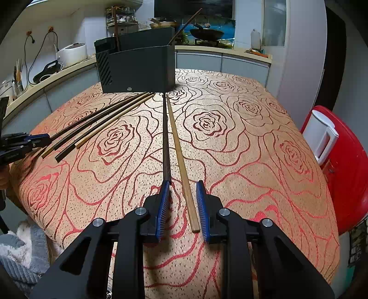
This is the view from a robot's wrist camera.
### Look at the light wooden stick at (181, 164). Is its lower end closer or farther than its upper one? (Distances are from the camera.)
closer

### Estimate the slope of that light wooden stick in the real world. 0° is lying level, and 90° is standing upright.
1 deg

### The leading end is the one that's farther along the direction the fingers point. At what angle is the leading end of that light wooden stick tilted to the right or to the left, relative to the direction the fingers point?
11 deg left

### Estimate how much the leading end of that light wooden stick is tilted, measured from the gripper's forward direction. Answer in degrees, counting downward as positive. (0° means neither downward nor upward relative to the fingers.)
-28

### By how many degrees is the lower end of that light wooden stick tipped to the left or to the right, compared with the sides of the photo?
12 deg right

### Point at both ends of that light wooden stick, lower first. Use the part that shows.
(196, 232) and (167, 96)

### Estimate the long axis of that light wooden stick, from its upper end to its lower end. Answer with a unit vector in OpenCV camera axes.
(0.17, 0.66, -0.73)

